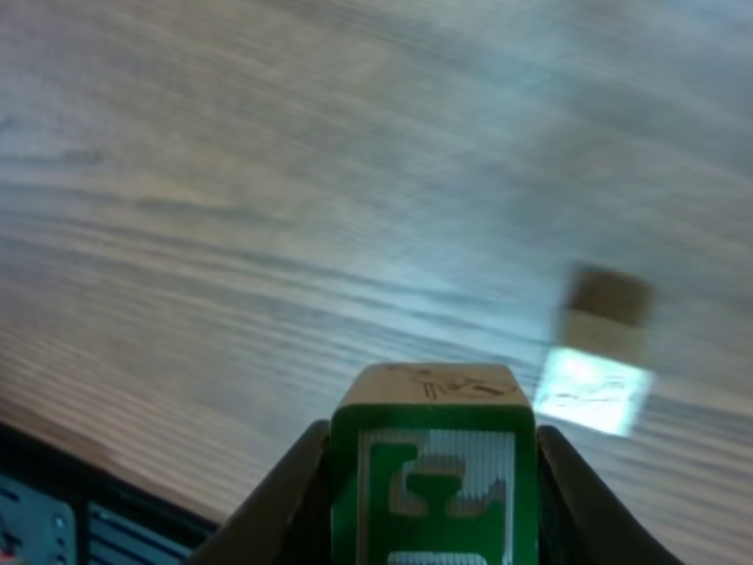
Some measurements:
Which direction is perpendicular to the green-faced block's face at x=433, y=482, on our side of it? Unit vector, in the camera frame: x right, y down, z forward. x=-0.10, y=0.04, z=-0.99
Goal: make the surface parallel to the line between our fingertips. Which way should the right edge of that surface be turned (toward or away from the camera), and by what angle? 0°
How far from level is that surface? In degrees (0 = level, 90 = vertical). 28°
